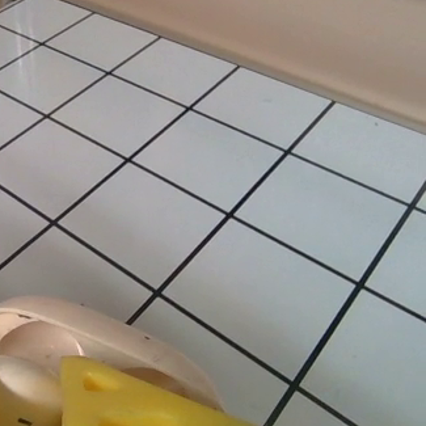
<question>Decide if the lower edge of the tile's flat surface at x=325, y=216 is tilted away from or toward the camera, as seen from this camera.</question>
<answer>toward the camera</answer>
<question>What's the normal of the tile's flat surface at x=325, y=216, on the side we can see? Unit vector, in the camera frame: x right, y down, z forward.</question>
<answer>[0.19, -0.67, -0.72]</answer>
